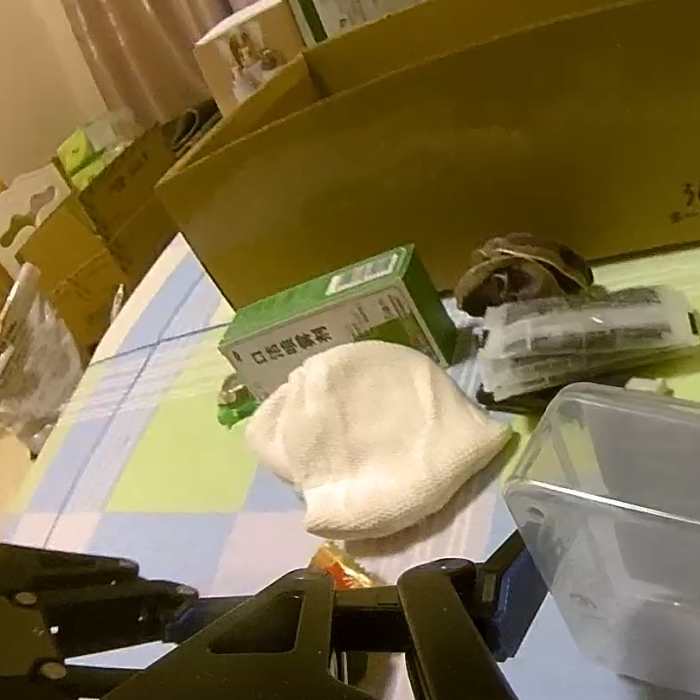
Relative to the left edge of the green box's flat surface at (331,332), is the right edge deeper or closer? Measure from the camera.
Closer
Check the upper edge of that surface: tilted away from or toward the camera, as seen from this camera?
Toward the camera
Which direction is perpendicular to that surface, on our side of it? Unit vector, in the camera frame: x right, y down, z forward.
[-0.24, 0.62, -0.75]
